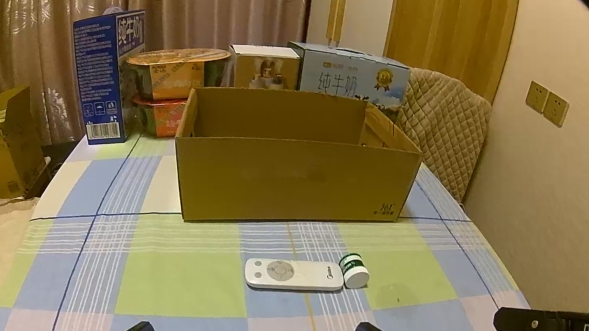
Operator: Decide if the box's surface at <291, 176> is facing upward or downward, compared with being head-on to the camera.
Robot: Downward
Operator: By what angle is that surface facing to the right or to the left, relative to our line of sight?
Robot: To the right by 12 degrees
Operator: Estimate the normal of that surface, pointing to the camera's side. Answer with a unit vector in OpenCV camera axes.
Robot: x=0.19, y=0.53, z=-0.83
